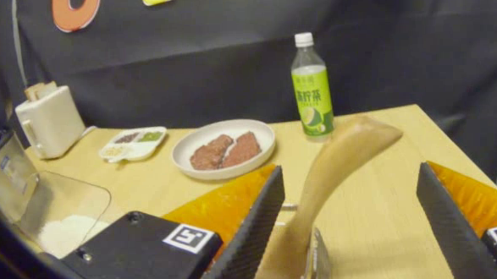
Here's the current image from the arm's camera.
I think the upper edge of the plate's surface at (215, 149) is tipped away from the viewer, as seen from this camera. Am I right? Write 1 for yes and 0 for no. 1
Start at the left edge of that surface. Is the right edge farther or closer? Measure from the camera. closer
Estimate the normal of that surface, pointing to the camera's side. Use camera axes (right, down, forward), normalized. [-0.26, -0.84, -0.47]
